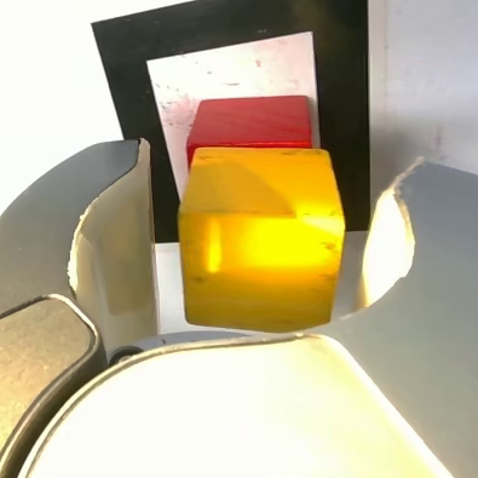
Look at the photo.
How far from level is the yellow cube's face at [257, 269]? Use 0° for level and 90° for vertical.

8 degrees

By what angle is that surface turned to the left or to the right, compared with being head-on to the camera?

1 degree to the left

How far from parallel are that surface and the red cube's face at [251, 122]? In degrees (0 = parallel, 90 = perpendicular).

83 degrees

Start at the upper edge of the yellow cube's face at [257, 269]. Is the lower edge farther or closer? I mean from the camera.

farther

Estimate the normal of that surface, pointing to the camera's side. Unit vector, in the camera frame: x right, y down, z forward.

(-0.04, 0.49, -0.87)

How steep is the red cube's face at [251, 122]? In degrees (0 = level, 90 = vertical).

89 degrees

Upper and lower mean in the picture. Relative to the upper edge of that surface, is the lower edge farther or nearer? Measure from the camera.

nearer

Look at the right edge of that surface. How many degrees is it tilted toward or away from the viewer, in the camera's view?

5 degrees toward the viewer

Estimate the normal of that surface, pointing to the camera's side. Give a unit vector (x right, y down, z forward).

(-0.03, -0.81, -0.59)

